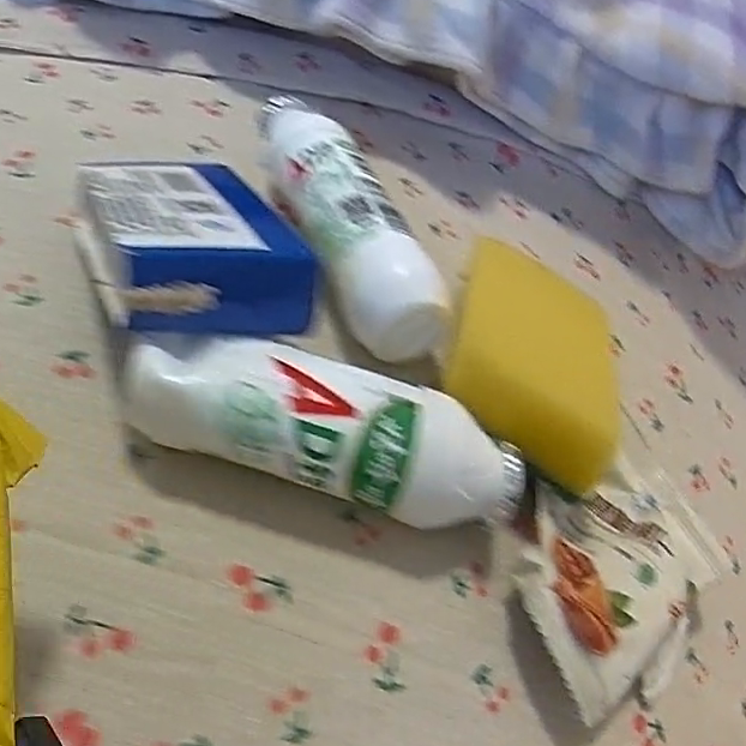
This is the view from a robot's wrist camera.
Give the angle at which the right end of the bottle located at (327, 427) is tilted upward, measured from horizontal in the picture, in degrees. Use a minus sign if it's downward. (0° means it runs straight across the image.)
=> -18
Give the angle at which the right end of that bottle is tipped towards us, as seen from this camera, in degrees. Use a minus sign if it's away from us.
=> -12
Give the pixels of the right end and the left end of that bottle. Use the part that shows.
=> (521, 497) and (124, 371)
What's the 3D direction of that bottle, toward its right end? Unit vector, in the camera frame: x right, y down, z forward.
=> (0.94, 0.25, 0.23)
